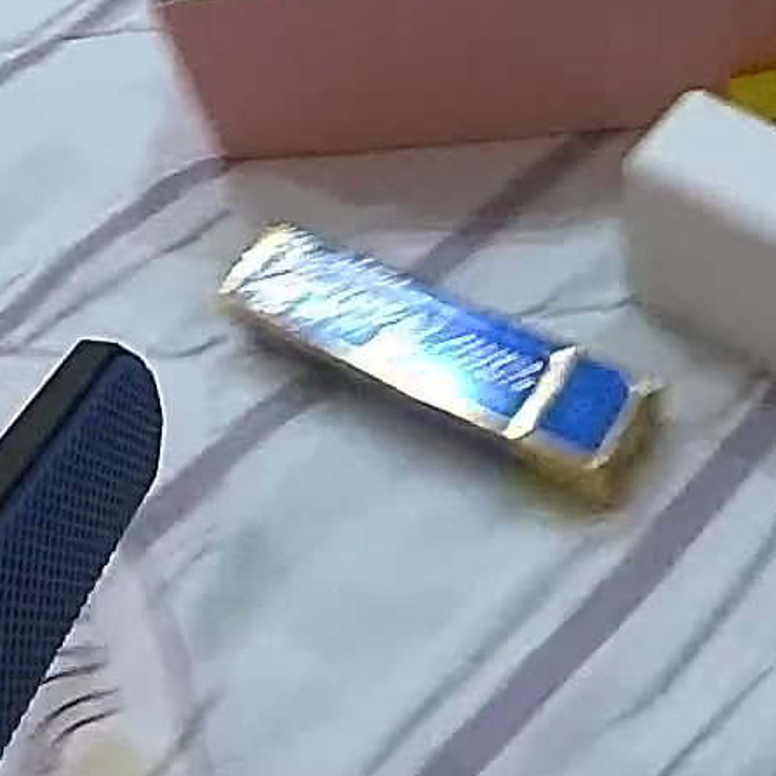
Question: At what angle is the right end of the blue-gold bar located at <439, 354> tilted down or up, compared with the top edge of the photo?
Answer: 26° down

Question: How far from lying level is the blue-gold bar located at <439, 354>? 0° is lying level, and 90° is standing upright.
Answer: 1°

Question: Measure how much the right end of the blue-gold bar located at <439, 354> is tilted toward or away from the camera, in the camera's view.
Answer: 27° toward

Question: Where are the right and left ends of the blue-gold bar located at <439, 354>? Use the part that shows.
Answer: <644, 447> and <237, 252>

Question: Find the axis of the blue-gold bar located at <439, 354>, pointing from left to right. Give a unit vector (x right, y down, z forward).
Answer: [0.79, 0.41, -0.46]

